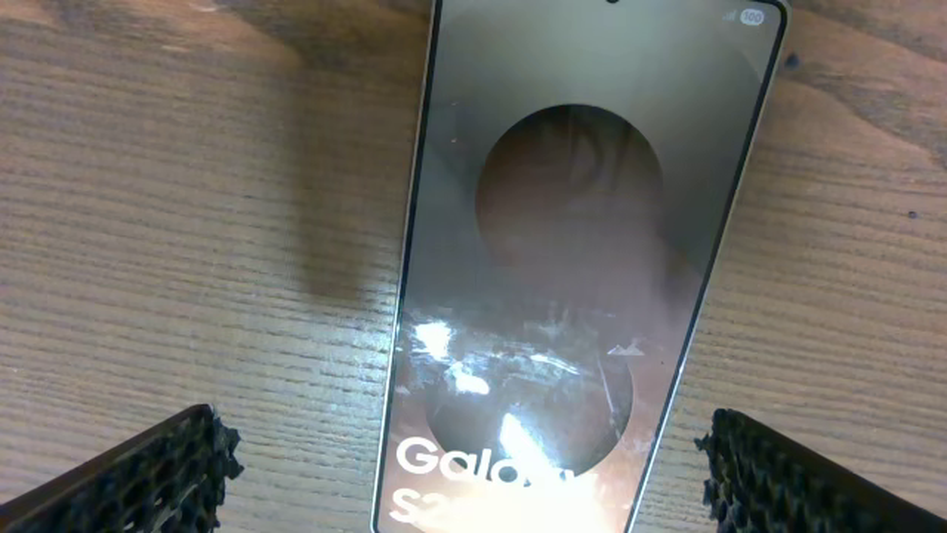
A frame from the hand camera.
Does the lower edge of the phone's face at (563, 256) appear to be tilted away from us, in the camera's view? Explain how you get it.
Normal (right, down, forward): (-0.05, 0.27, -0.96)
Result: Yes.
